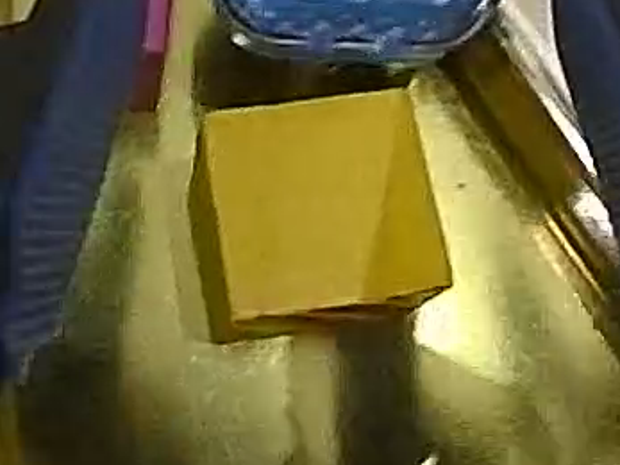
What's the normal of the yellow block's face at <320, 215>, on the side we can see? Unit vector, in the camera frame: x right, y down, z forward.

[0.06, -0.08, -1.00]

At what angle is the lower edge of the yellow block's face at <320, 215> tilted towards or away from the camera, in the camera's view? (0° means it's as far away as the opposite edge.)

5 degrees towards

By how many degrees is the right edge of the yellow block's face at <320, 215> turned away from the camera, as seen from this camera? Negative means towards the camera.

4

